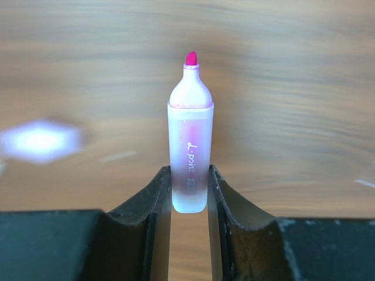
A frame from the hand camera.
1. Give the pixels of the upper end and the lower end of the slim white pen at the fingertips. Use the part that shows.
192,52 and 188,212
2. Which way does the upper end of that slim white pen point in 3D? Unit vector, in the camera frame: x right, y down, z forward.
x=0.02, y=-0.87, z=-0.49
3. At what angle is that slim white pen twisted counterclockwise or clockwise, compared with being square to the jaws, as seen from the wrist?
Clockwise by 2°
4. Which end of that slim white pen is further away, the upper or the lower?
The lower end
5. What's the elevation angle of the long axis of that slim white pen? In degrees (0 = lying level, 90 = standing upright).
7°
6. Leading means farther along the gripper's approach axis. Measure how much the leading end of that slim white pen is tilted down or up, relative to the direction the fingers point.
Up by 70°
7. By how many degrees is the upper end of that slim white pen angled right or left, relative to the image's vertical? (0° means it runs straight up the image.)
Right by 1°
